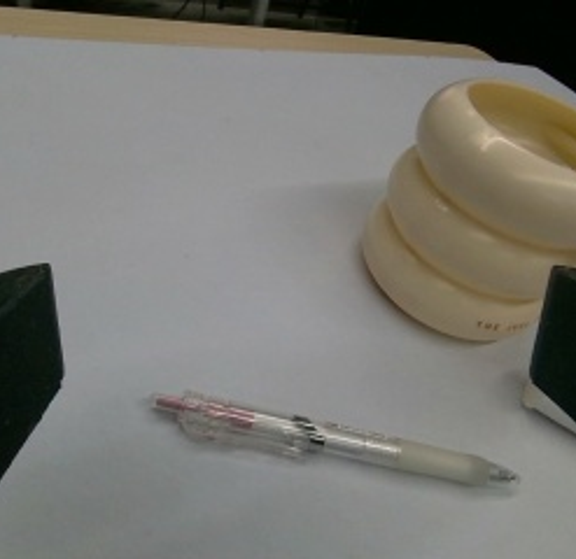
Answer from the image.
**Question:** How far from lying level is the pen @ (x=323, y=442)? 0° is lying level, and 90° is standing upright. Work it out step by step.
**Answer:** Ends: right (x=518, y=477); left (x=147, y=409)
Axis, left to right (right, down, forward): [0.96, 0.22, 0.17]
Up: [0.28, -0.67, -0.69]
Result: 1 degree

